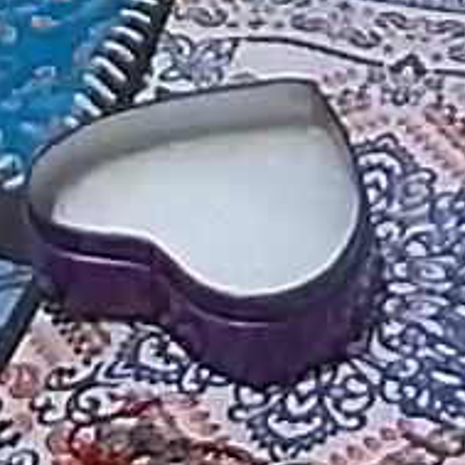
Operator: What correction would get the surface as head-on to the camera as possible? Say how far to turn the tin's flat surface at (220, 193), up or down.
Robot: turn it 40° down
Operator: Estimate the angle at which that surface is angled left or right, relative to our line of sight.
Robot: 8° left
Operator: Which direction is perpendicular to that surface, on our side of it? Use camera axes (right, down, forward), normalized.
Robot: (-0.10, -0.61, -0.78)
